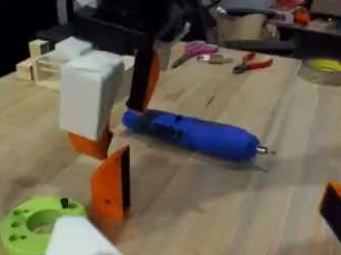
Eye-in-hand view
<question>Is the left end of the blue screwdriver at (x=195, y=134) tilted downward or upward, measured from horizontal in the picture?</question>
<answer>up</answer>
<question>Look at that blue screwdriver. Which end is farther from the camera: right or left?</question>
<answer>left</answer>
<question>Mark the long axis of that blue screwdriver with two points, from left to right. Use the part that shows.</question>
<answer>(x=123, y=116) and (x=271, y=153)</answer>
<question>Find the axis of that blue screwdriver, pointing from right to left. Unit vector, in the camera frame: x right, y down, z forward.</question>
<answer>x=-0.89, y=-0.22, z=0.40</answer>
